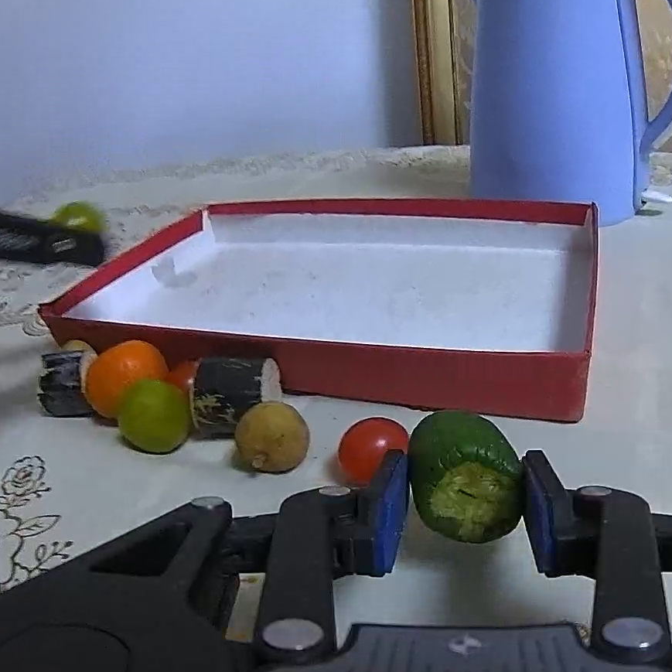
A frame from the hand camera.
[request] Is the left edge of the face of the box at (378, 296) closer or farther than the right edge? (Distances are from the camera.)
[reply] Farther.
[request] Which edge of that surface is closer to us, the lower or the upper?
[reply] Lower.
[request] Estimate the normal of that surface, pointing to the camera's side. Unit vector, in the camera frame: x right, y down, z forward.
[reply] [-0.17, -0.85, -0.50]
